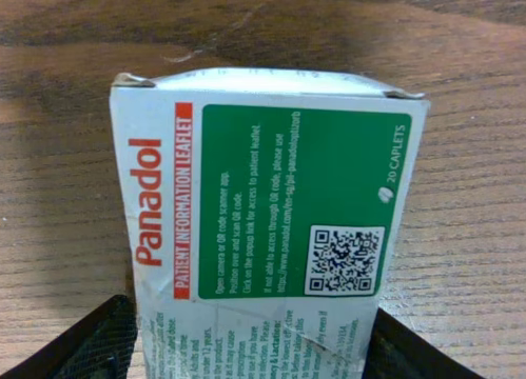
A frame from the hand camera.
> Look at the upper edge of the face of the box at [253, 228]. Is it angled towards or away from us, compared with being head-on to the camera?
towards
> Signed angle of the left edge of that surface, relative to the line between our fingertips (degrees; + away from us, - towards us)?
0
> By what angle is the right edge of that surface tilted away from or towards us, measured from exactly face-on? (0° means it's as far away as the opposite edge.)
away by 4 degrees
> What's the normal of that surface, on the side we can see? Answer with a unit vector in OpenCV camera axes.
[0.09, 0.30, -0.95]
